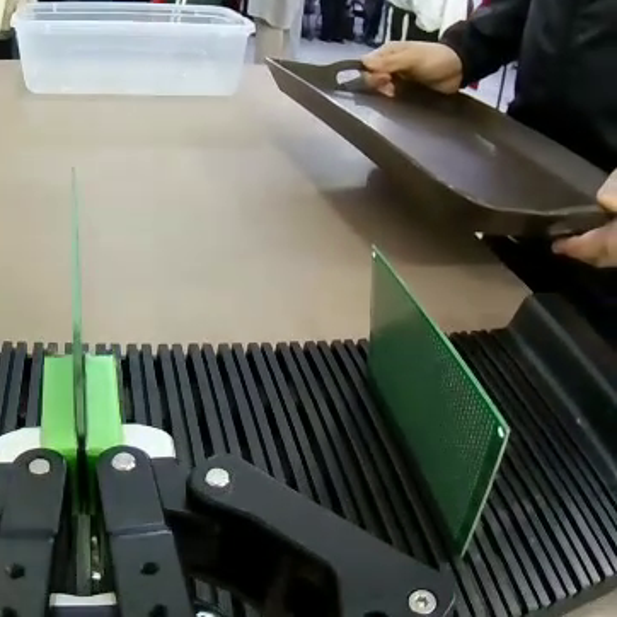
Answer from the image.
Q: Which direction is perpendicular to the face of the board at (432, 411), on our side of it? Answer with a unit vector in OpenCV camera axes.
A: [-0.95, 0.21, -0.23]
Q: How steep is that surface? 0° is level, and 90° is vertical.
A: 76 degrees
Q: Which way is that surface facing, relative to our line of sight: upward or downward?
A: down
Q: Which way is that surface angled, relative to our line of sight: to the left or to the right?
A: left
